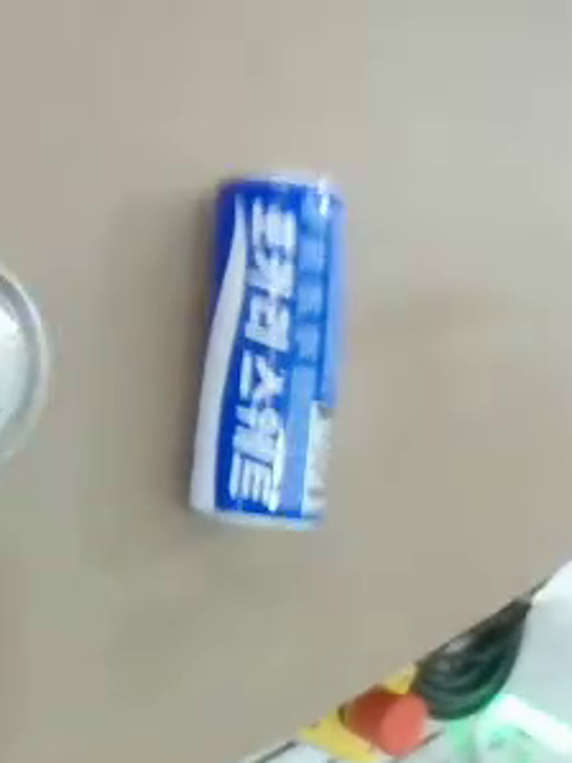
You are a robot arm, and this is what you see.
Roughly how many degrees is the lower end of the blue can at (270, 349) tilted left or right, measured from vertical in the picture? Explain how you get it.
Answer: Ends: lower (252, 524); upper (279, 173)
Result: 4 degrees left
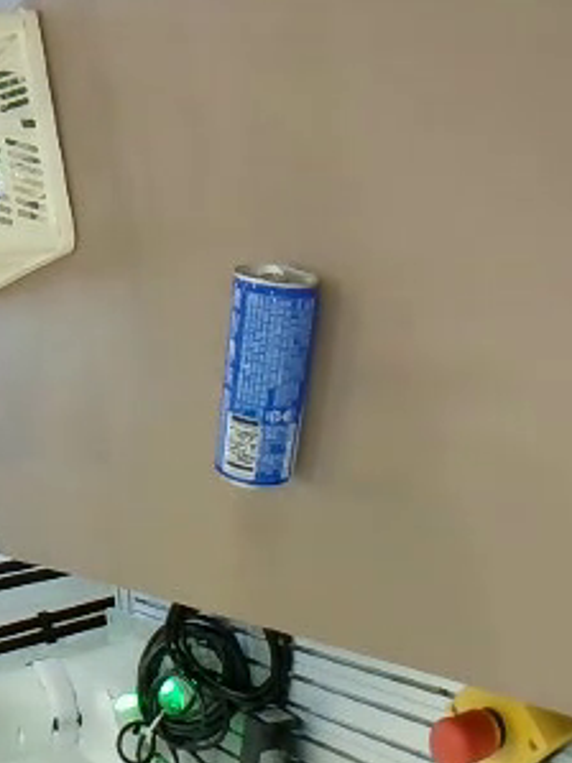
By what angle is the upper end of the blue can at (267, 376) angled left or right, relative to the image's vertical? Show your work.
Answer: Ends: upper (279, 264); lower (252, 487)
Result: 7 degrees right
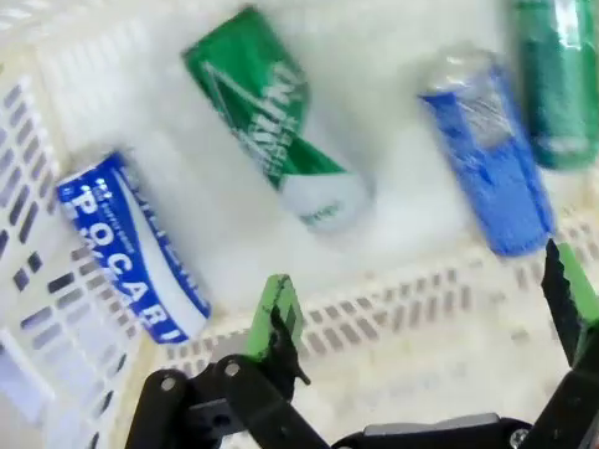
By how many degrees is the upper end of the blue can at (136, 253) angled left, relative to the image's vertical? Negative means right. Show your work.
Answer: Ends: upper (89, 164); lower (191, 338)
Result: 30
